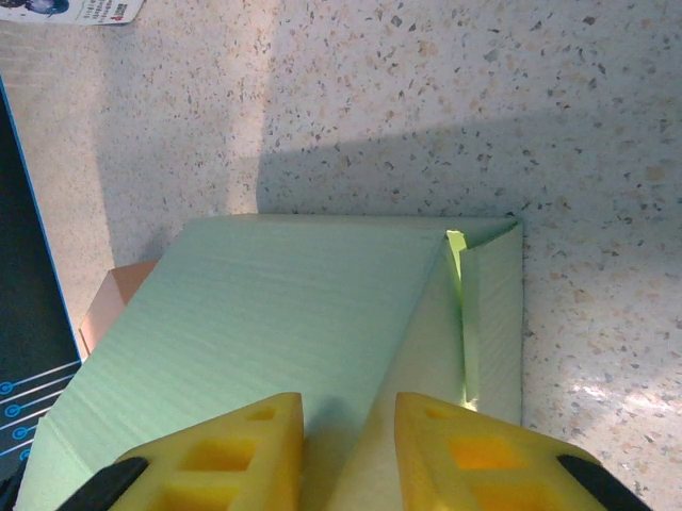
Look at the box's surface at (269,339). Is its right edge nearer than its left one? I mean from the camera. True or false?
true
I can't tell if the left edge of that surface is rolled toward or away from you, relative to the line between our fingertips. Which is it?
away
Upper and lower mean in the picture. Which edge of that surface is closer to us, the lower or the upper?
lower
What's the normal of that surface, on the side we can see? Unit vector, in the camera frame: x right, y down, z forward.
[-0.49, -0.60, -0.64]
